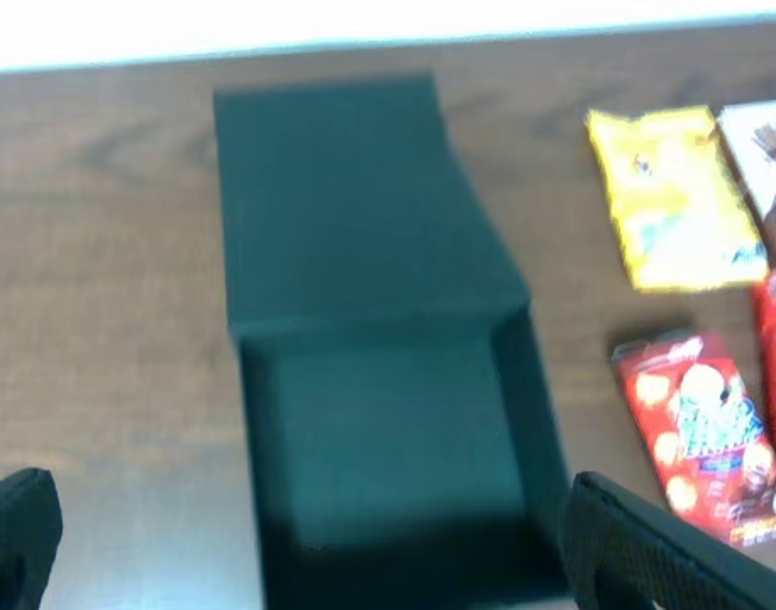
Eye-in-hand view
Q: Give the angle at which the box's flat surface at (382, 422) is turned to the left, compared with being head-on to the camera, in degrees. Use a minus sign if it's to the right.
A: -10
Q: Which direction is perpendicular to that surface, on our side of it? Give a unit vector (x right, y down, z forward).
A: x=0.18, y=-0.27, z=-0.95
